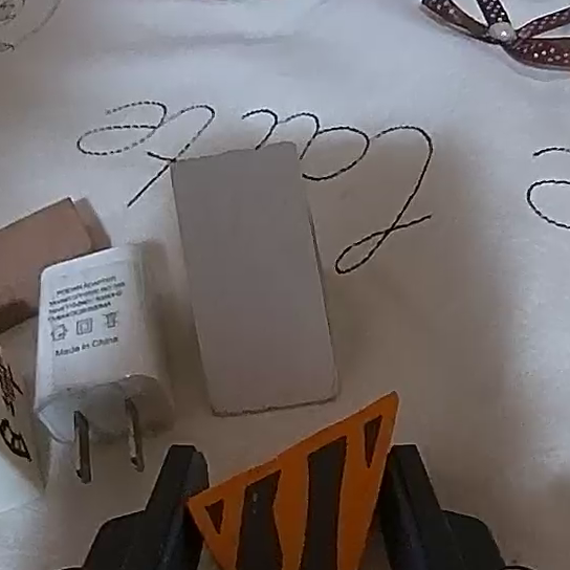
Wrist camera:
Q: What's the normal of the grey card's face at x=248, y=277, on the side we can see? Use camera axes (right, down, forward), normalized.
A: x=-0.10, y=0.05, z=-0.99
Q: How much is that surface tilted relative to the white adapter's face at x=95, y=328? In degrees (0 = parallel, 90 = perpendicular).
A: 44 degrees
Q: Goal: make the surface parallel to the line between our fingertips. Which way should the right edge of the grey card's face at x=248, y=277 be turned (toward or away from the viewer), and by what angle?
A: turn it away from the viewer by 5 degrees
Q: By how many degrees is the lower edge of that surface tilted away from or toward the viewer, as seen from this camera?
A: away by 2 degrees
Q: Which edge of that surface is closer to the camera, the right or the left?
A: right
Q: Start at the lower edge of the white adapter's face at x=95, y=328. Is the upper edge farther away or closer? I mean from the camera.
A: farther away
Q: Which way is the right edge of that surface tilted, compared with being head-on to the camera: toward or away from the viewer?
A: toward
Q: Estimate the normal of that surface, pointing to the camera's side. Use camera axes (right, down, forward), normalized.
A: x=-0.14, y=-0.65, z=-0.74
